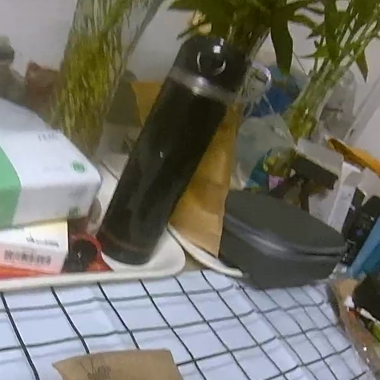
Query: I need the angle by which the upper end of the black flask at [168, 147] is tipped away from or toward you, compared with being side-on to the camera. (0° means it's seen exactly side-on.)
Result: toward me by 15°
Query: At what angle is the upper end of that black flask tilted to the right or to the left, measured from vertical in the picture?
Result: to the right by 25°
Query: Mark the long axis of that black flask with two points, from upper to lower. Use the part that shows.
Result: [221, 38] and [117, 260]
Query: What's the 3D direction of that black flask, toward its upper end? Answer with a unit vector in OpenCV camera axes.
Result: (0.44, -0.85, -0.30)
